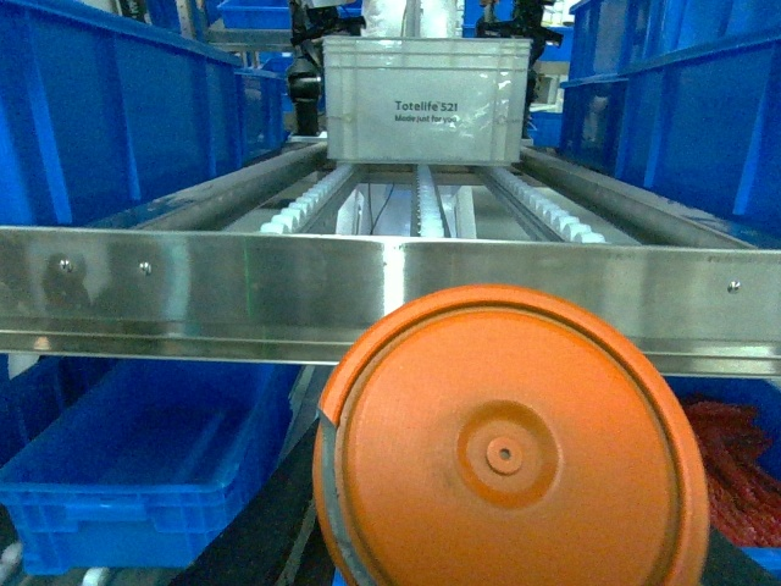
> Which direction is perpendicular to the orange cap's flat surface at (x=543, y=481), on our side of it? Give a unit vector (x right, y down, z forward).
x=-0.01, y=-0.16, z=-0.99
